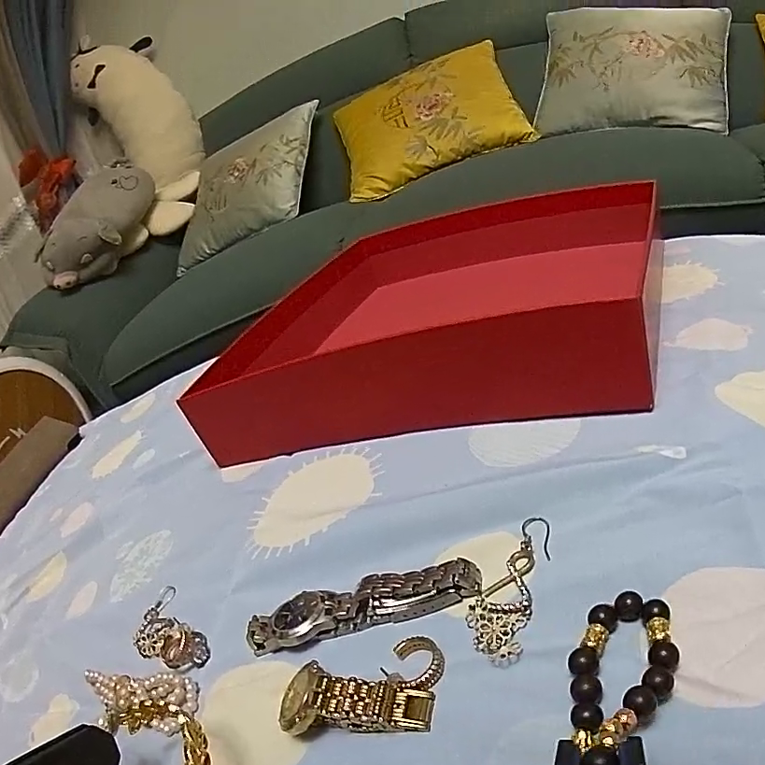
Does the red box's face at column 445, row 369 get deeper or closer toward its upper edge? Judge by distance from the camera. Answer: closer
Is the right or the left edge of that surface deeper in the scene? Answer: the left edge
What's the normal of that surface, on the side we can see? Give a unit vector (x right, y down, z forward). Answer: [-0.37, 0.54, -0.76]
